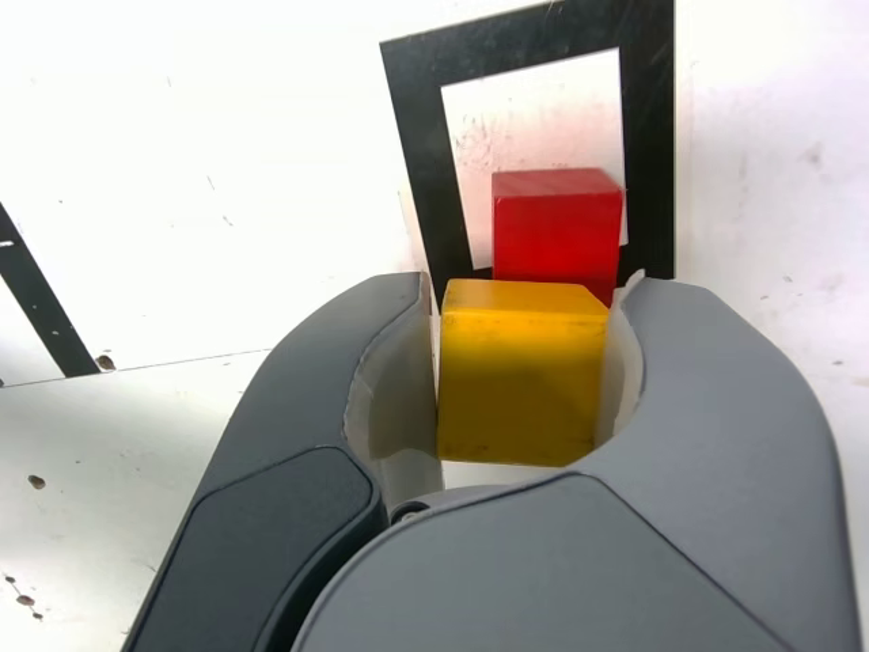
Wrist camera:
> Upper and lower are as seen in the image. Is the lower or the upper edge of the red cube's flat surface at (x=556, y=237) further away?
The lower edge
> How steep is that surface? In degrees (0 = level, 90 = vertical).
4°
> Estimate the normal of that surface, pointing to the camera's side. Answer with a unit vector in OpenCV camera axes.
(-0.07, 0.40, -0.91)
